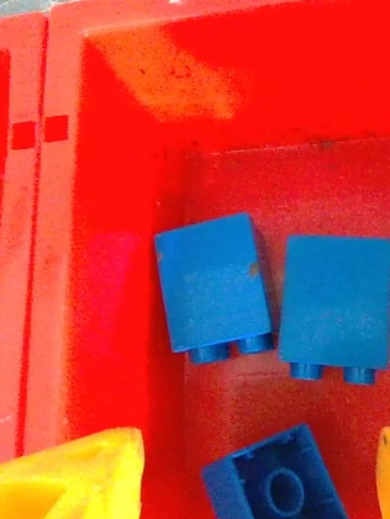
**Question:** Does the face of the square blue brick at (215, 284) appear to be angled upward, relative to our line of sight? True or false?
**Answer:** true

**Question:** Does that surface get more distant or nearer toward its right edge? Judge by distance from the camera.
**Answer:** nearer

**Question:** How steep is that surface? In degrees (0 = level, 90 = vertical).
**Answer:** 1 degree

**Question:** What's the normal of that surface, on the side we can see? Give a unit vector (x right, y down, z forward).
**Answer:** [-0.30, -0.19, -0.94]

